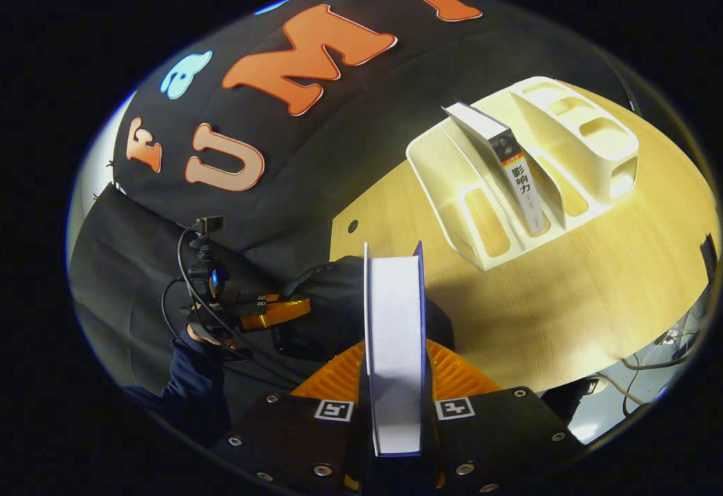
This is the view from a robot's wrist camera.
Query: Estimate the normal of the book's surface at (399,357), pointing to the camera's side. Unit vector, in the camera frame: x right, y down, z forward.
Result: (-0.14, -0.40, -0.91)
